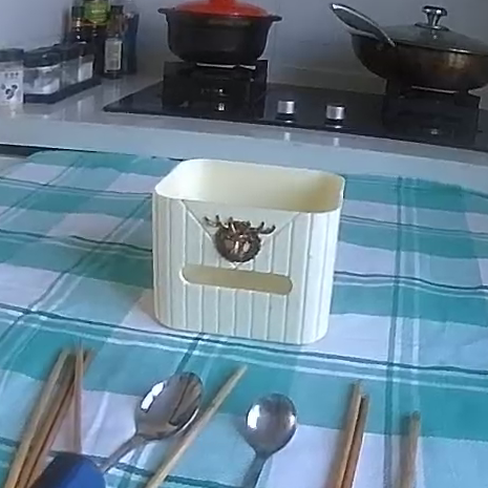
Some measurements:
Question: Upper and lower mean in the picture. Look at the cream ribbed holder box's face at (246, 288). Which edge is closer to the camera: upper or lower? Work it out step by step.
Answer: Normal (right, down, forward): (-0.19, 0.38, -0.90)
Result: Upper.

